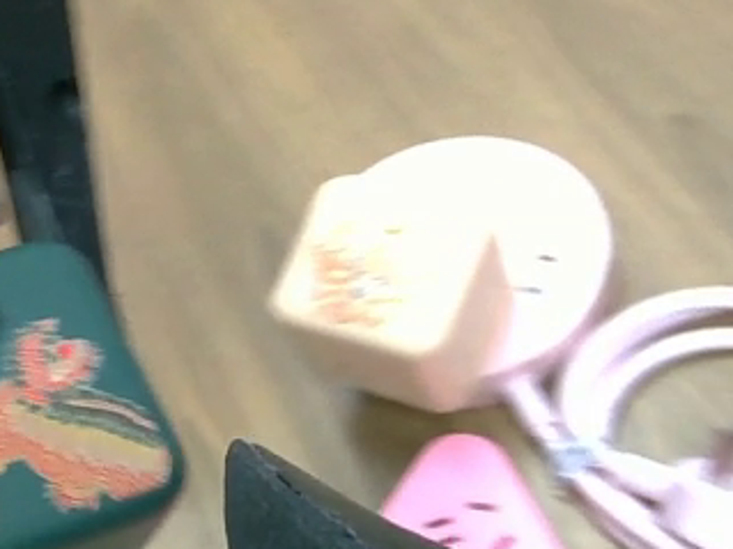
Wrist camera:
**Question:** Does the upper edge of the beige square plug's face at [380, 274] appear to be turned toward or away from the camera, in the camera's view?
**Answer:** away from the camera

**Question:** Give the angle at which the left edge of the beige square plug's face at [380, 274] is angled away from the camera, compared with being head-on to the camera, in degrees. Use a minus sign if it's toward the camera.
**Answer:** 13

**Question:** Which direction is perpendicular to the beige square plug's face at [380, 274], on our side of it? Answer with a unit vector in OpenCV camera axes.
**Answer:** x=-0.22, y=-0.42, z=-0.88

